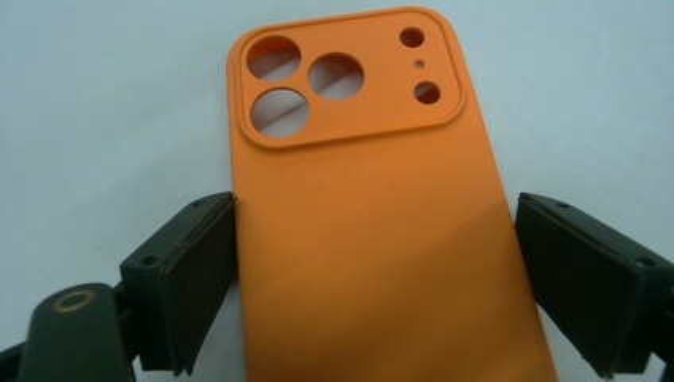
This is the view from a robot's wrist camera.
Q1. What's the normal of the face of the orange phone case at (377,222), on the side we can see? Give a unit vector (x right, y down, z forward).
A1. [-0.02, -0.25, -0.97]

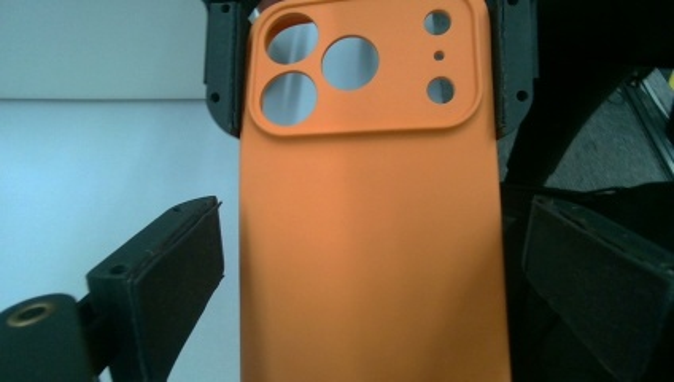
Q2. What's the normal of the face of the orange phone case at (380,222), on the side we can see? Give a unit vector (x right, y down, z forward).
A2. [-0.06, -0.12, -0.99]

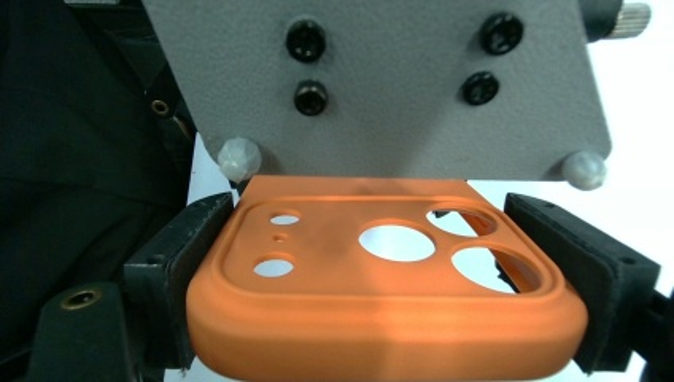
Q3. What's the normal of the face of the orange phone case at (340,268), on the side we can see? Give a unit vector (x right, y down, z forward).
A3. [0.00, -0.88, -0.47]

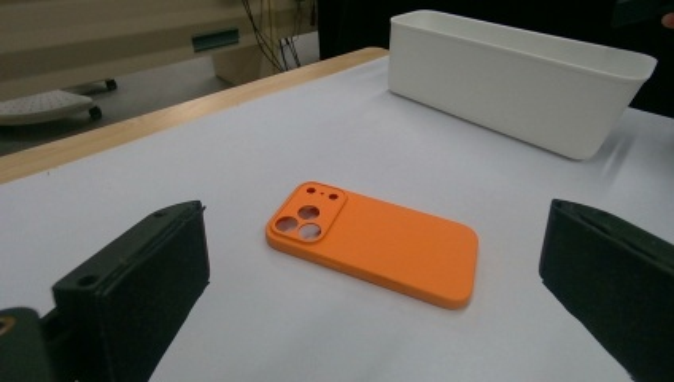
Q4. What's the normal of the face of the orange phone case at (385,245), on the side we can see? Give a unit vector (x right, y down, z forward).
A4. [0.04, -0.76, -0.65]

